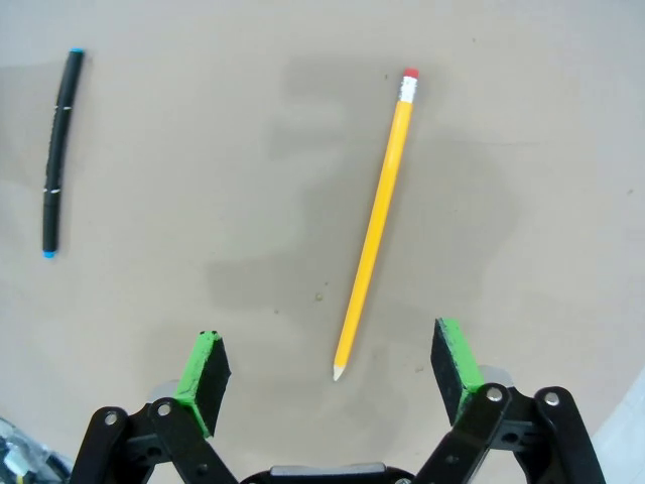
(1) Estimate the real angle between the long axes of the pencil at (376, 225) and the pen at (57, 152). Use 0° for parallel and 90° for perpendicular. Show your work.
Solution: Ends: upper (412, 68); lower (334, 380)
Axis, lower to upper (right, down, forward): [0.19, -0.93, -0.32]
Other ends: upper (78, 48); lower (50, 257)
Other axis, lower to upper: [0.30, -0.91, -0.30]
Result: 6 degrees.
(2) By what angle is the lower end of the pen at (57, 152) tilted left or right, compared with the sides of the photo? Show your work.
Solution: Ends: lower (50, 257); upper (78, 48)
Result: 8 degrees left.
